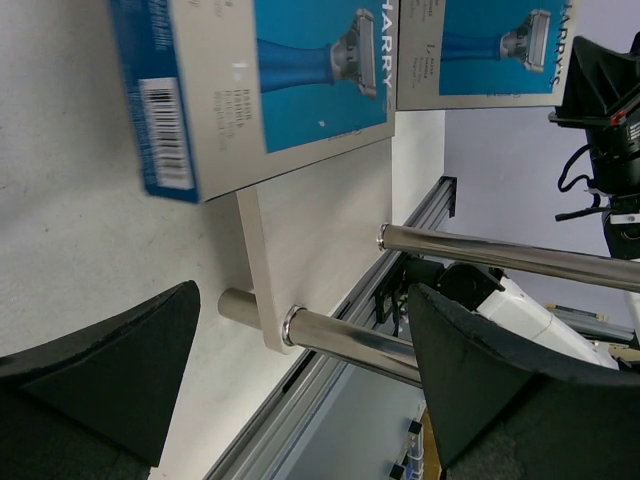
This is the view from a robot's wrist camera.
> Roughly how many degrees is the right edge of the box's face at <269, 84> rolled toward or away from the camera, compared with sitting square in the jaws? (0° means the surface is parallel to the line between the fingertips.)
away by 55 degrees
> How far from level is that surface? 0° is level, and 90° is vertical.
3 degrees
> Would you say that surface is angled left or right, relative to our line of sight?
right
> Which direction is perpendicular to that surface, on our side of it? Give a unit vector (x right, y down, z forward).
(0.82, 0.19, -0.54)
